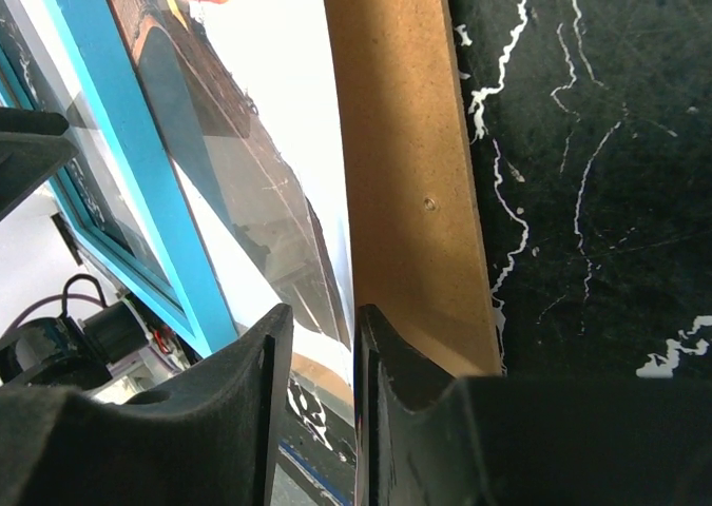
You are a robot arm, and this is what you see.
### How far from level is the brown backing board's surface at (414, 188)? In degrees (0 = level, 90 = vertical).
0 degrees

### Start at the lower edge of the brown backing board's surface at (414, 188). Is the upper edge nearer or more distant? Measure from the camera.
nearer

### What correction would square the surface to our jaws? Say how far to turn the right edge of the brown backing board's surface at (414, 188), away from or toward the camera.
turn it 45 degrees away from the camera

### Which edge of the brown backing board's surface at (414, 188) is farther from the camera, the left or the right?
left

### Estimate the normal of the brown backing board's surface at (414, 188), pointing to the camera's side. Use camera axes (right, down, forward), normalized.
(-0.68, 0.48, -0.56)

